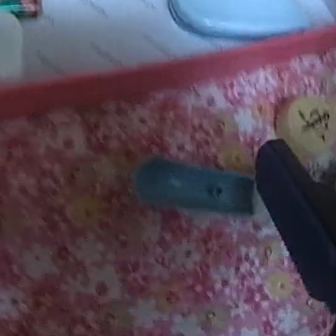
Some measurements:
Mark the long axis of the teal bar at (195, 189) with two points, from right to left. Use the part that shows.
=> (256, 200) and (133, 177)
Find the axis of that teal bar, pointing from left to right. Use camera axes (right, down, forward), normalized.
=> [0.88, 0.21, 0.43]
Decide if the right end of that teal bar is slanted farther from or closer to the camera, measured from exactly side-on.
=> Farther from the camera.
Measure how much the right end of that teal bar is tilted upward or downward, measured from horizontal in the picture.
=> 11° downward.
